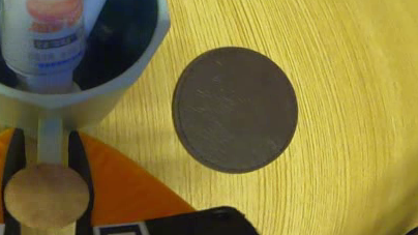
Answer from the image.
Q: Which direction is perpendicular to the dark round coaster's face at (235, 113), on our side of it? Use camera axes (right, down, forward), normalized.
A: x=0.43, y=-0.17, z=-0.89
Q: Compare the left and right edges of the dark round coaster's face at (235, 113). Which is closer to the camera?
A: The left edge.
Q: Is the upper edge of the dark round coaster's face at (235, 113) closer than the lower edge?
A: No.
